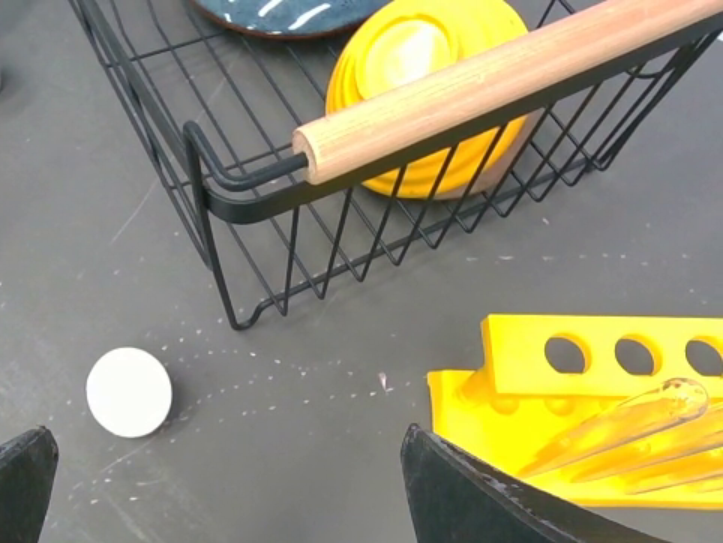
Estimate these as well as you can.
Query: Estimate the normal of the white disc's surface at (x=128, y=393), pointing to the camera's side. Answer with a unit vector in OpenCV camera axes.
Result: [0.02, -0.13, -0.99]
